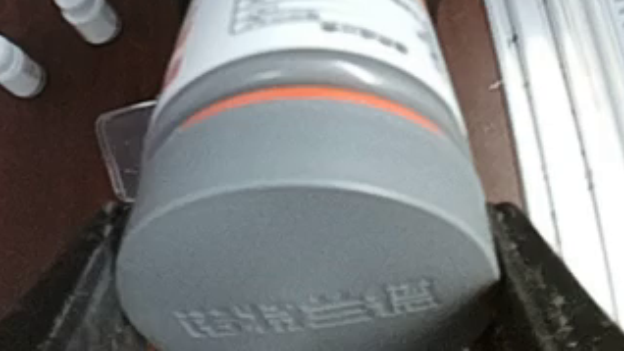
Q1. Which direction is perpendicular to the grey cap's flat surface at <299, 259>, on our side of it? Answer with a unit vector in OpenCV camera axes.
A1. (0.00, 0.64, -0.77)

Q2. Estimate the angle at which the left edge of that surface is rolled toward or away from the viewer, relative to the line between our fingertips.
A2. away by 1 degree

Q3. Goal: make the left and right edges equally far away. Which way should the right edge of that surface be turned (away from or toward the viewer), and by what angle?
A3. turn it away from the viewer by 2 degrees

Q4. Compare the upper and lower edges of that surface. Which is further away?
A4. lower

